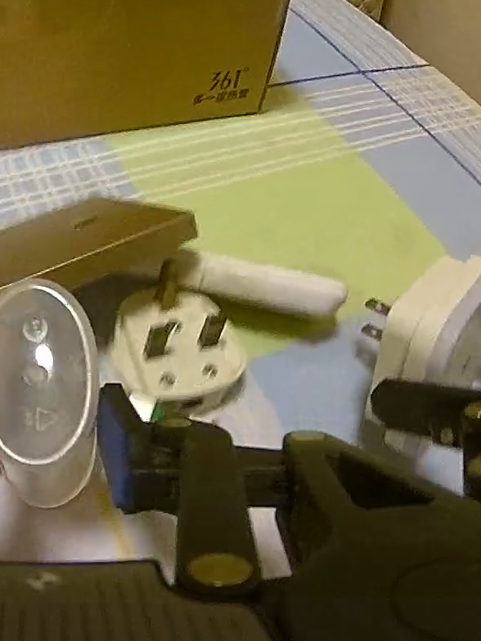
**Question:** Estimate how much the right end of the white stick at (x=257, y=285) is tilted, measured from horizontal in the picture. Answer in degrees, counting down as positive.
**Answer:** 13

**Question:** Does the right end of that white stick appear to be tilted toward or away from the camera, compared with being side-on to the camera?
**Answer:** Away from the camera

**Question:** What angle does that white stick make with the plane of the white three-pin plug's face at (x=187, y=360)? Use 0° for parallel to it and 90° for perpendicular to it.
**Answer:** 1°

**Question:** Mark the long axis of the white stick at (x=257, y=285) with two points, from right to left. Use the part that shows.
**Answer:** (x=344, y=304) and (x=169, y=265)

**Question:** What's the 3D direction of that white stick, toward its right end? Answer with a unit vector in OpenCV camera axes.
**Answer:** (0.96, 0.21, 0.20)

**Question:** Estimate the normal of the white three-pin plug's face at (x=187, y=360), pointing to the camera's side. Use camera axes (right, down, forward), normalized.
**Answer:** (0.30, -0.52, -0.80)

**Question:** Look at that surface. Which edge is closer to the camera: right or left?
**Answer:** The left edge

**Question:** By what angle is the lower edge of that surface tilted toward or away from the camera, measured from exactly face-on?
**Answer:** 29° toward the camera

